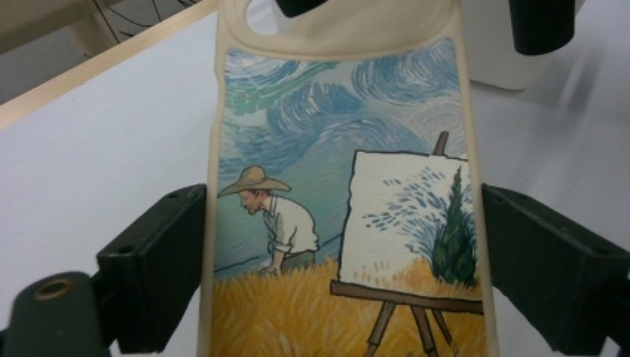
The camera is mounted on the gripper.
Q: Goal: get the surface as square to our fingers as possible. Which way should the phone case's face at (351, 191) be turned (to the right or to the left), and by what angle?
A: Turn it 1 degree right
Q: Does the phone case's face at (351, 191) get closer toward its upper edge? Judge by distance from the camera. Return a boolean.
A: False
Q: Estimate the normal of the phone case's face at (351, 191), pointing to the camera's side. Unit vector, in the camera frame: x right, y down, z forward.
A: (-0.02, -0.21, -0.98)
